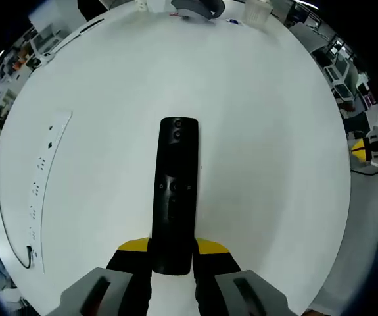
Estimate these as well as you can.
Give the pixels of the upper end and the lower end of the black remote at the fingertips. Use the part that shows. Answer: (180, 116) and (169, 275)
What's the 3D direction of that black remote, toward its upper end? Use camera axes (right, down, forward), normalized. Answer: [0.05, -0.97, 0.24]
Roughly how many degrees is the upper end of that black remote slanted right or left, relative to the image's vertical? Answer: 4 degrees right
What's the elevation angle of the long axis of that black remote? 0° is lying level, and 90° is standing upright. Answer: 1 degree
